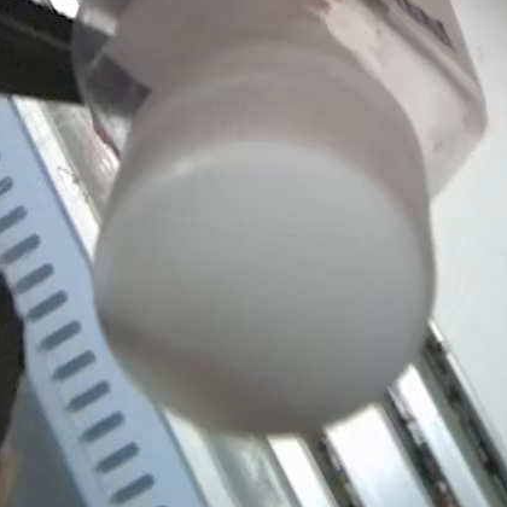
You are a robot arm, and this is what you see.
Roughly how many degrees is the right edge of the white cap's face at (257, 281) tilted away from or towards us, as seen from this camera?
towards us by 8°
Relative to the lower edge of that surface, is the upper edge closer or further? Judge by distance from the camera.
closer
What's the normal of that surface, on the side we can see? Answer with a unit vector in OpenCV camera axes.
[-0.11, 0.60, -0.79]
